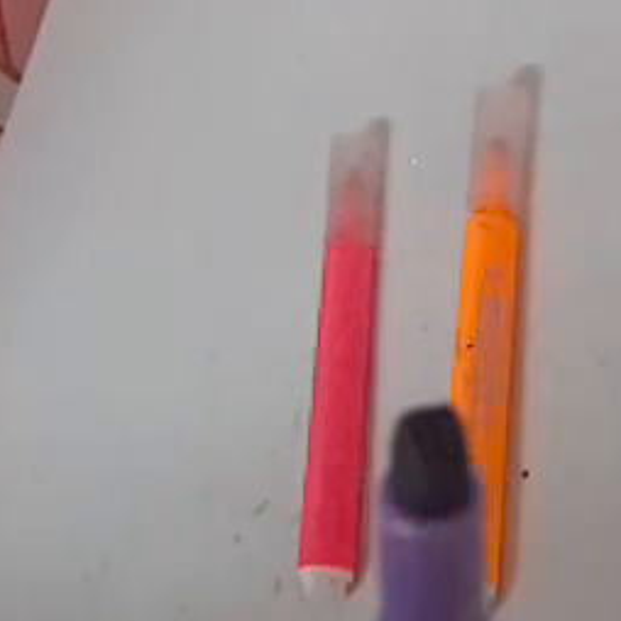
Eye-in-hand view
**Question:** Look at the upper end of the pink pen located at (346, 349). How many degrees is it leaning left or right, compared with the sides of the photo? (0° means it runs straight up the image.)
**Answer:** Right by 4°

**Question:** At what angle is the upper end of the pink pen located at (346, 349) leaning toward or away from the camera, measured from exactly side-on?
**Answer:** Away from the camera by 27°

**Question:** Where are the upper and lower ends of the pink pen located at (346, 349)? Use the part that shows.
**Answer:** (362, 122) and (328, 589)

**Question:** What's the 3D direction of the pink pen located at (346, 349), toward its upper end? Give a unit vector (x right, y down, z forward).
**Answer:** x=0.07, y=-0.89, z=0.46

